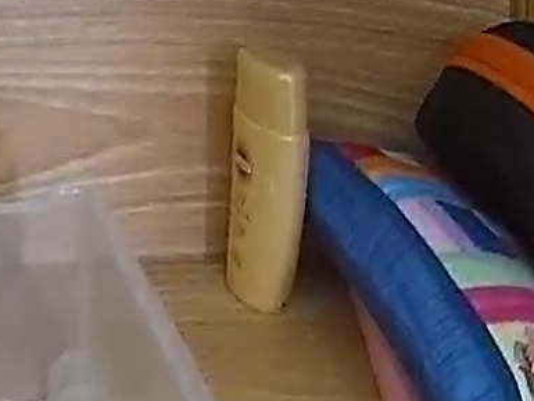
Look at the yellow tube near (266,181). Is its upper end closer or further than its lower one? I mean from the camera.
Closer.

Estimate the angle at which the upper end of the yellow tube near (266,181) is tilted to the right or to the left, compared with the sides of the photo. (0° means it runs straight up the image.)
Right by 5 degrees.

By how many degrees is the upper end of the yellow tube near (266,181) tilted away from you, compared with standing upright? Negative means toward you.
0

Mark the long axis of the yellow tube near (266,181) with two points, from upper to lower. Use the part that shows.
(272,52) and (252,311)

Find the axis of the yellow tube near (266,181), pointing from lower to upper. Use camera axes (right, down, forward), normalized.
x=0.14, y=-0.92, z=-0.38

